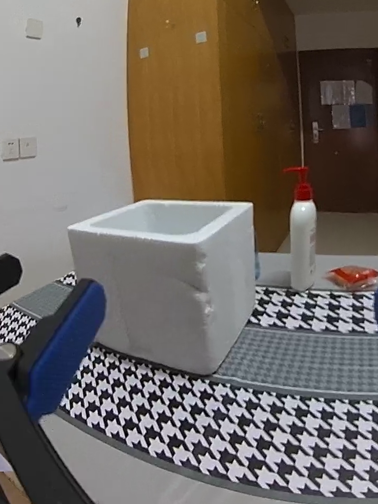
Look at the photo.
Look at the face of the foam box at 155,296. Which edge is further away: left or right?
left
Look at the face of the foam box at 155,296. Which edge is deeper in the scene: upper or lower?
lower
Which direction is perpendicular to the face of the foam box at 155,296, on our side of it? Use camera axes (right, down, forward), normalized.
(-0.44, 0.34, -0.83)
